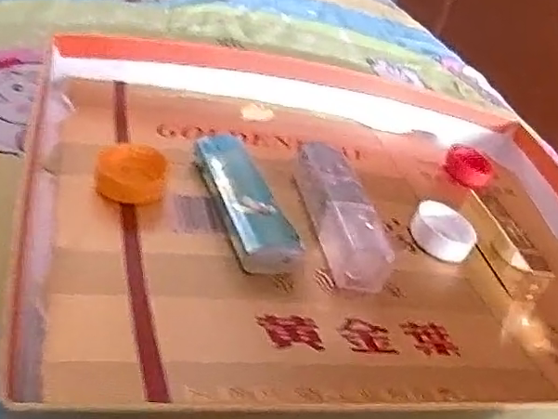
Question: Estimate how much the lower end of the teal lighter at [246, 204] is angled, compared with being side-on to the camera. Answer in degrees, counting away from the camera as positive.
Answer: -49

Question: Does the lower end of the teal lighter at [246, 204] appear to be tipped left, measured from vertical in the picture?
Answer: No.

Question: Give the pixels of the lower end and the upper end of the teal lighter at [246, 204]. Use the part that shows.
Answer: [280, 277] and [210, 132]

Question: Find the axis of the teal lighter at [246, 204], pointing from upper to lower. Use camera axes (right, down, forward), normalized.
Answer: [0.32, 0.62, -0.72]

